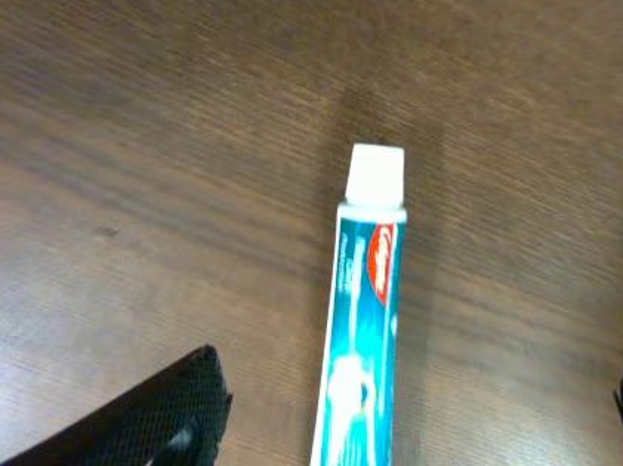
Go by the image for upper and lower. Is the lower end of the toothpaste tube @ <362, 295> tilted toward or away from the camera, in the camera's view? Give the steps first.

Ends: lower <351, 465>; upper <372, 145>
Axis, upper to lower (right, down, forward): x=-0.05, y=0.99, z=0.14
Result: away

